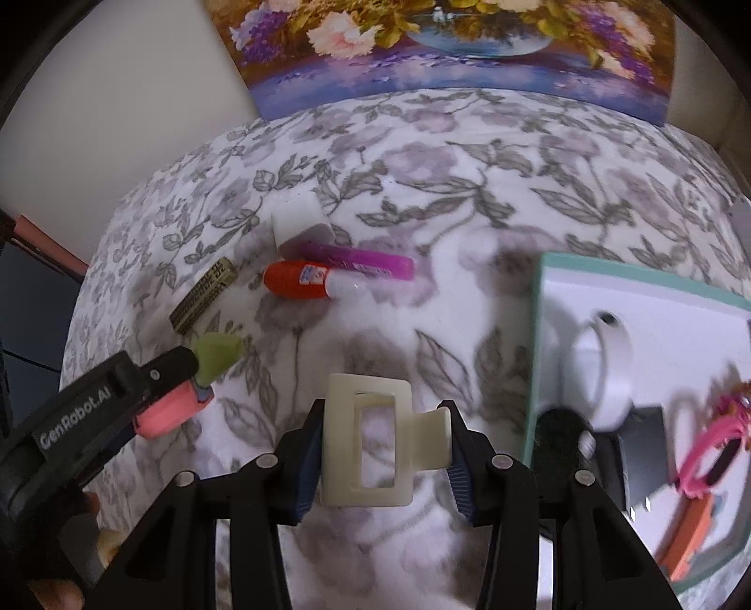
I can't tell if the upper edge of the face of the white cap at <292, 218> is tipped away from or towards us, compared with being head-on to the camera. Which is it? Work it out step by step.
Normal (right, down, forward): (-0.25, -0.37, -0.90)
Result: away
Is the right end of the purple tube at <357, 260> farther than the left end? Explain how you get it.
Ends: right <415, 272>; left <299, 249>
Axis, left to right (right, down, forward): (0.93, 0.24, -0.27)
Result: no
